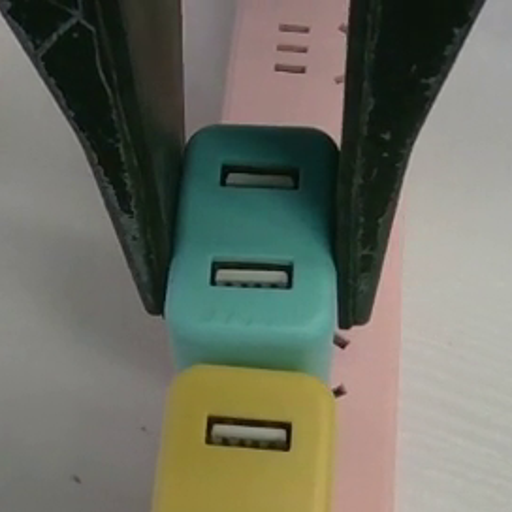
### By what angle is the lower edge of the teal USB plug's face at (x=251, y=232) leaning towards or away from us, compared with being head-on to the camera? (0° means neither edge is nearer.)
towards by 35°

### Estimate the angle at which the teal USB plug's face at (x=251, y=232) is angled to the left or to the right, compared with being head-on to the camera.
right by 1°

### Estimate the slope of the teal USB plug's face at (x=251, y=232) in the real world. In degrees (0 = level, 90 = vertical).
5°

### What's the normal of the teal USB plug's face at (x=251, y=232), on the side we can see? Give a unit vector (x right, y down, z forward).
[0.01, -0.55, -0.84]

